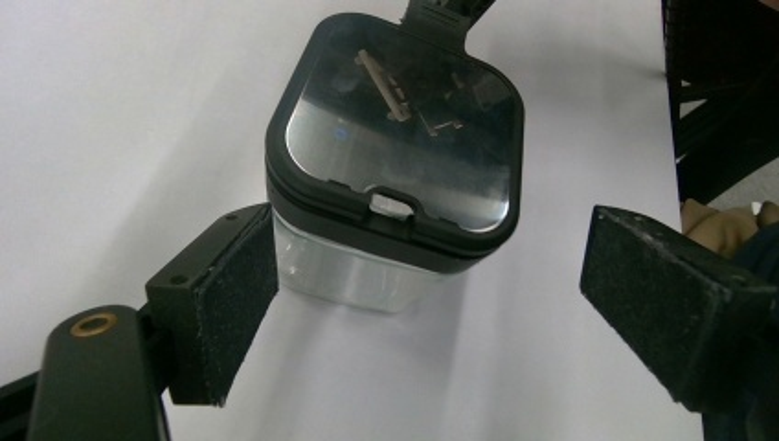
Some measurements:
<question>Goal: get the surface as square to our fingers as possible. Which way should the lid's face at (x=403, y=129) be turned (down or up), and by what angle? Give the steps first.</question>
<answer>Normal (right, down, forward): [0.24, -0.41, -0.88]
Fingers: [0.00, -0.30, 0.95]
Result: turn it down by 42 degrees</answer>
